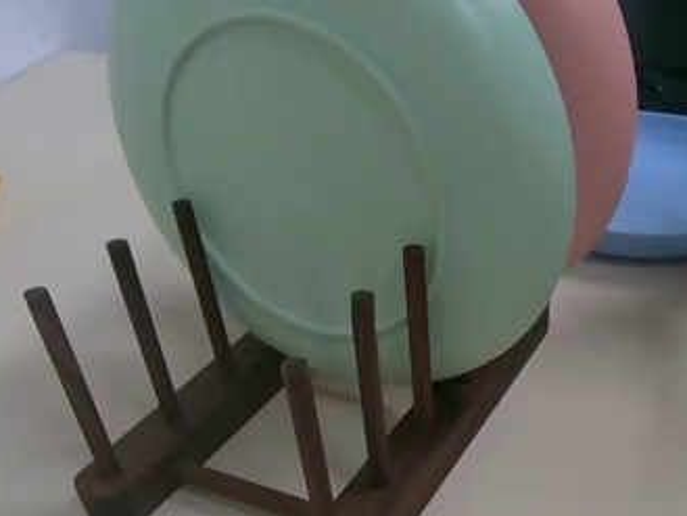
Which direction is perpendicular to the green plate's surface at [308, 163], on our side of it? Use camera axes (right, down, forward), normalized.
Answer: x=-0.47, y=0.44, z=-0.77
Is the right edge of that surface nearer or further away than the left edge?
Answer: nearer
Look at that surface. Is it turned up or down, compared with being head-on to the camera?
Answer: down
